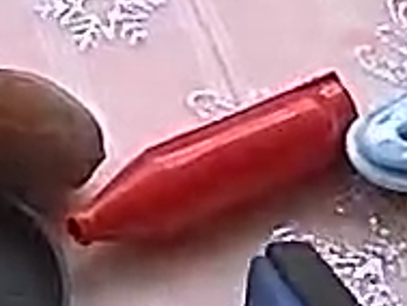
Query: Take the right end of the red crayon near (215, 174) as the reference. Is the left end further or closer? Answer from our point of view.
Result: Closer.
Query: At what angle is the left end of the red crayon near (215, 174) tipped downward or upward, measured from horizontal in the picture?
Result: Down by 23°.
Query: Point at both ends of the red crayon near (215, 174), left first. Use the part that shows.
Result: (70, 235) and (360, 111)
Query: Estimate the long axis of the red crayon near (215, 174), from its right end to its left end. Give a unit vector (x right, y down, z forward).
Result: (-0.80, 0.33, -0.51)
